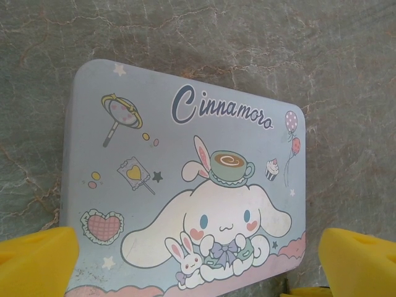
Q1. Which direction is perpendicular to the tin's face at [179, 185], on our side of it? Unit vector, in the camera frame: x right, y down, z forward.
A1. x=0.55, y=-0.04, z=-0.83

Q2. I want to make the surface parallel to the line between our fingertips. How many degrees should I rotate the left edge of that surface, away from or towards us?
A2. Turn it 34 deg away from us.

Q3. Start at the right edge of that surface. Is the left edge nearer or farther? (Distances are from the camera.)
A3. Nearer.

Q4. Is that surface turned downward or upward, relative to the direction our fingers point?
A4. Up.

